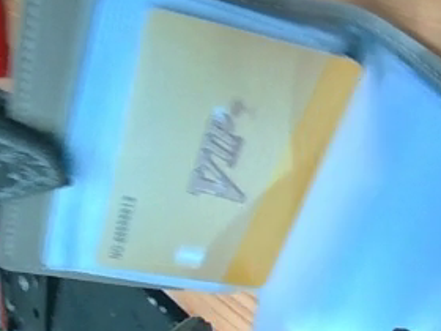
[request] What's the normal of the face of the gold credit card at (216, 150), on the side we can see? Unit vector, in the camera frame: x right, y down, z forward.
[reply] x=0.07, y=0.58, z=-0.81
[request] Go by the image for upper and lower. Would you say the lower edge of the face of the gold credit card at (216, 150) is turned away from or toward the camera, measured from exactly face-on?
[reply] Away.
